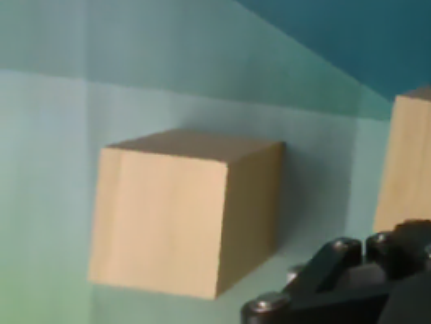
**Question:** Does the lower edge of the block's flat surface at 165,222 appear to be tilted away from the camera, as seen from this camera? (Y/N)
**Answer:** Y

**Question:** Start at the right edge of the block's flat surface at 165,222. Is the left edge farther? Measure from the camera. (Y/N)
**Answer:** Y

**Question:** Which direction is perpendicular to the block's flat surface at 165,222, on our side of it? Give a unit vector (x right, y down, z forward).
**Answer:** (-0.44, 0.15, -0.88)

